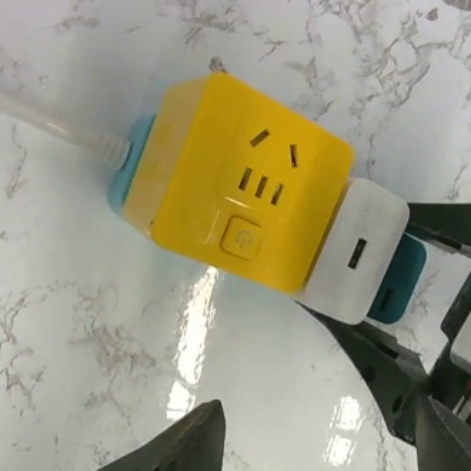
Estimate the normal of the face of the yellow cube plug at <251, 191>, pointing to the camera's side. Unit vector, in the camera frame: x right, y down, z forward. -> (0.36, 0.14, -0.92)
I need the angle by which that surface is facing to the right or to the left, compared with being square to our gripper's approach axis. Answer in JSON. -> {"direction": "right", "degrees": 33}
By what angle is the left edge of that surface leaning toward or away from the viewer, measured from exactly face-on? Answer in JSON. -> {"direction": "toward", "degrees": 22}
